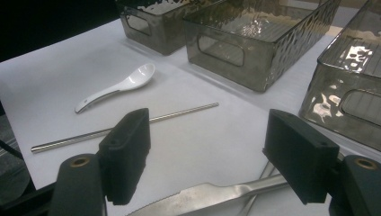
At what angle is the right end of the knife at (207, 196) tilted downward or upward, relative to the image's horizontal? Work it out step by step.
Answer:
Ends: right (286, 181); left (127, 210)
Result: 10° up
